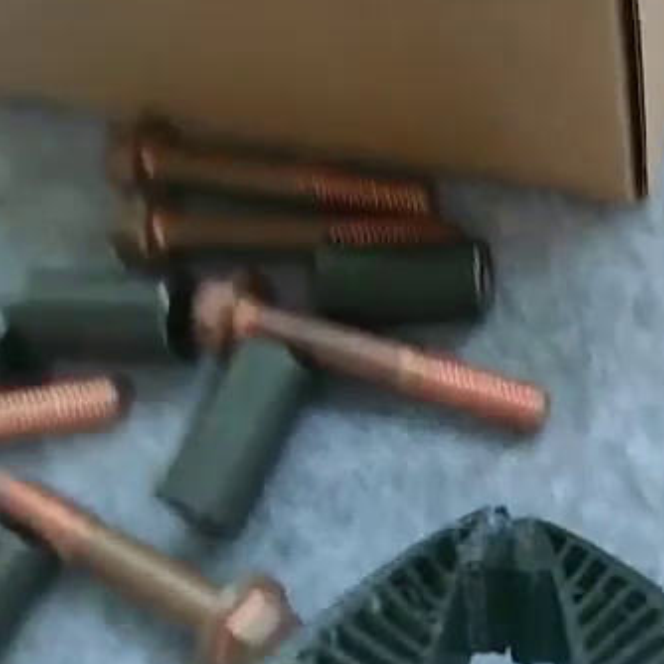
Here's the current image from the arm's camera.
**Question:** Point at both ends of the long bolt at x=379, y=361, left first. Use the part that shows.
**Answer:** x=193, y=297 and x=546, y=419

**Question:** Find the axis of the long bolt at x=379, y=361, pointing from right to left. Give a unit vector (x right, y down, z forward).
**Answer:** (-0.84, -0.30, 0.46)

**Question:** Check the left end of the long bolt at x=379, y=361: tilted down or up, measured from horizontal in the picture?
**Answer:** up

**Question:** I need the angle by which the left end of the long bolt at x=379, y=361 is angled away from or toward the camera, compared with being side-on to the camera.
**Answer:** away from the camera by 25 deg

